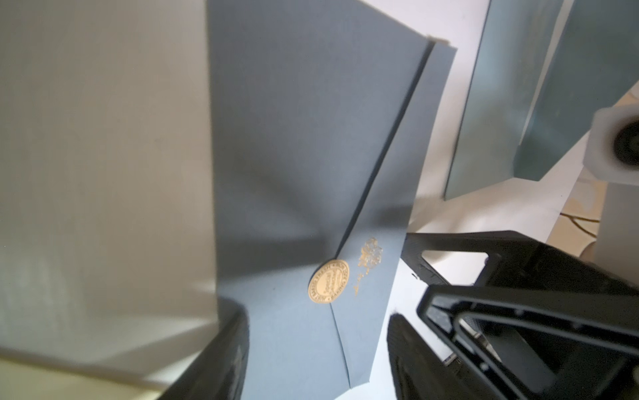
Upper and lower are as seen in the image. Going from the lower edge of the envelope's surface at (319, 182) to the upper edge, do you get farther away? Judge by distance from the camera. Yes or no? No
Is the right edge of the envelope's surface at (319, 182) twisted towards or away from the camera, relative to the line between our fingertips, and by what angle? Away by 31 degrees
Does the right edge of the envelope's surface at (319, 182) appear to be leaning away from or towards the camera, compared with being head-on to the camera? Away
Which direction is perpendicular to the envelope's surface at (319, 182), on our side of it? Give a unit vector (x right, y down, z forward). (0.51, 0.38, -0.77)
